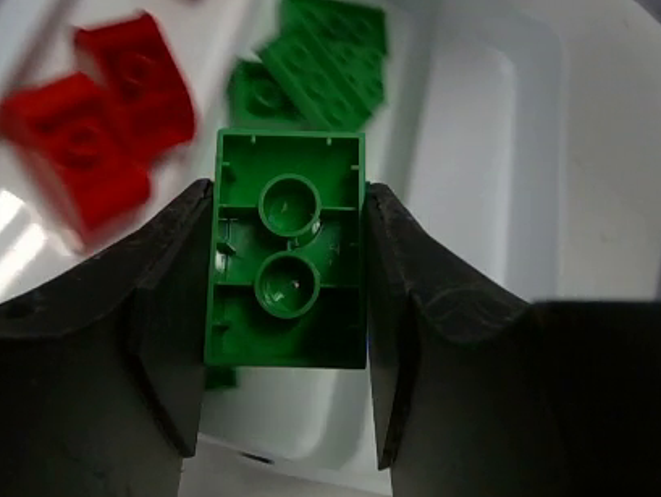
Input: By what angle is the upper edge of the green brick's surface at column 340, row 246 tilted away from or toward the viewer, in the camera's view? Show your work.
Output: Normal (right, down, forward): x=0.09, y=-0.10, z=-0.99
Result: Away by 6 degrees
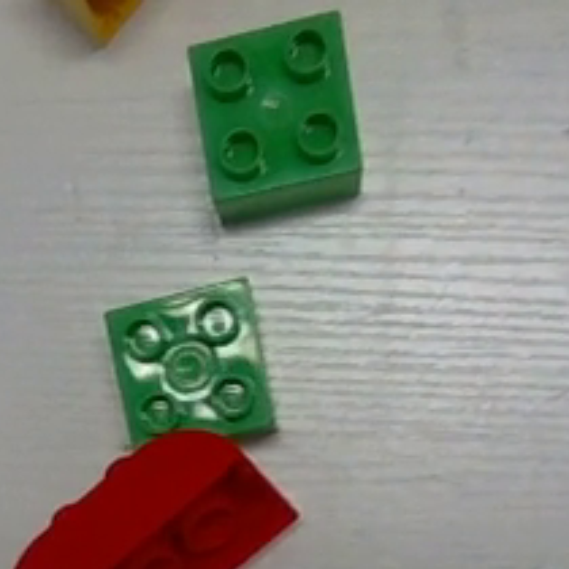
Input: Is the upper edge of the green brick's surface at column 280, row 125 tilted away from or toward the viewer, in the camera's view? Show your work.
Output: Normal (right, down, forward): x=0.00, y=-0.15, z=-0.99
Result: Away
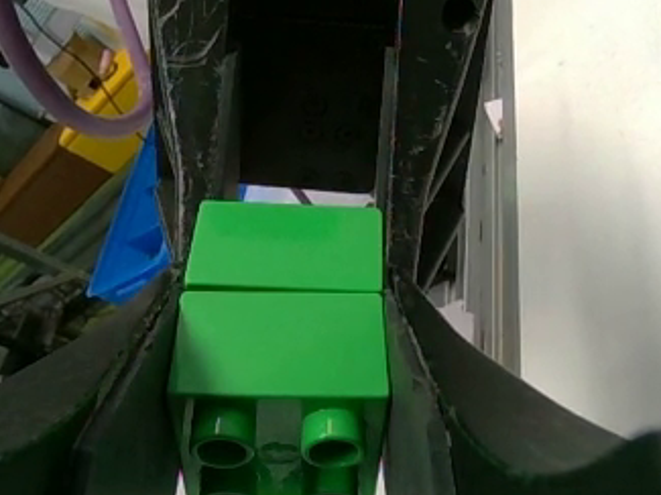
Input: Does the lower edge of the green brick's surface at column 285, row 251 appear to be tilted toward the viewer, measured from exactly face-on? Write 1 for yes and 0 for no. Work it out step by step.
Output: Normal (right, down, forward): x=0.02, y=-0.67, z=-0.74
Result: 1
